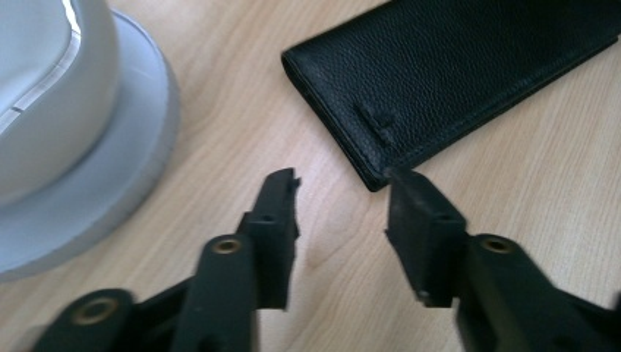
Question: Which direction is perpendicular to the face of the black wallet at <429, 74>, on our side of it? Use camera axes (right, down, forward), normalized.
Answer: x=0.00, y=-0.32, z=-0.95

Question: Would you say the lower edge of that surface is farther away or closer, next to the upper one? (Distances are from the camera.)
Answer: Closer.

